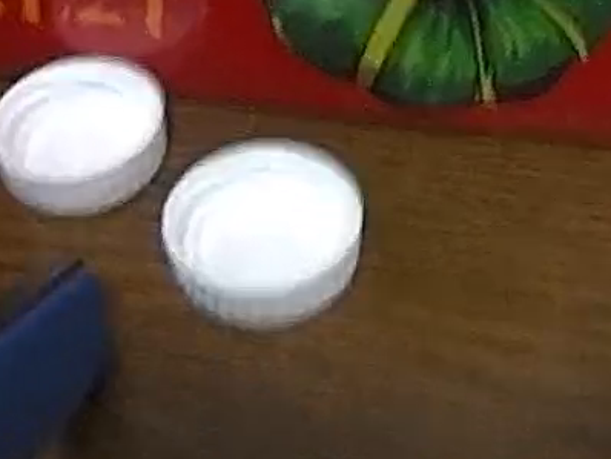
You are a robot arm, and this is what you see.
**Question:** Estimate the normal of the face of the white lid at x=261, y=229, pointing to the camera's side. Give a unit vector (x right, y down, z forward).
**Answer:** x=-0.07, y=-0.60, z=-0.80

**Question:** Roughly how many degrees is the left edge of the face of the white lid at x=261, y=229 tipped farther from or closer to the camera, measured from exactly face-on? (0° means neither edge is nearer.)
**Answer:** farther by 7°

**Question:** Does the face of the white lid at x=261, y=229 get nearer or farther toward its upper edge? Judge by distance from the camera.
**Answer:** farther

